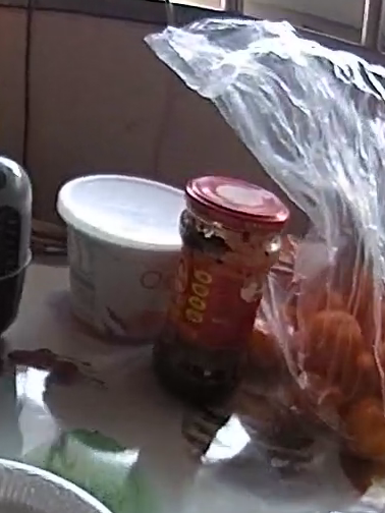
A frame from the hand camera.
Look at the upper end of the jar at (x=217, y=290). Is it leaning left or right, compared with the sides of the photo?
Right.
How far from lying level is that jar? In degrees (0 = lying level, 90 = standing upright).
89°.
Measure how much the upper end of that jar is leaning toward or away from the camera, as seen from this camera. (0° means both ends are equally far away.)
Toward by 28°.
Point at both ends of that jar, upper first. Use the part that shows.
(x=238, y=179) and (x=189, y=400)
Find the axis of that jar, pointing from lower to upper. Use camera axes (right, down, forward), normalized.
[0.19, -0.89, -0.41]
